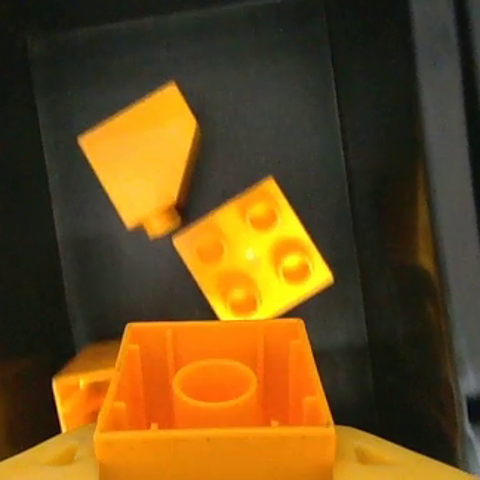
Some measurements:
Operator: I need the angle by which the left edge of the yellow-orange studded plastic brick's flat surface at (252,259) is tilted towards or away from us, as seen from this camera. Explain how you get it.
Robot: Normal (right, down, forward): (-0.04, 0.01, -1.00)
Result: 1 deg away
